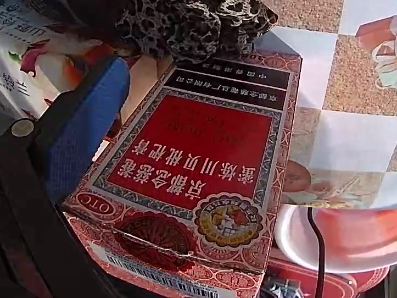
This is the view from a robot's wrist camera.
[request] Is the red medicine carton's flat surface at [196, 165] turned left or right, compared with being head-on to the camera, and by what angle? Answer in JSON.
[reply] {"direction": "left", "degrees": 2}
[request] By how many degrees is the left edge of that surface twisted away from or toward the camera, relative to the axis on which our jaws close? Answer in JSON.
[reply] {"direction": "toward", "degrees": 5}
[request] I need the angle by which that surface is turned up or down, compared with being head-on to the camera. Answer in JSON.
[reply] {"direction": "up", "degrees": 39}
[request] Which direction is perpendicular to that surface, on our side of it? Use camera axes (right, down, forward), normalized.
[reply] [-0.01, -0.66, -0.75]
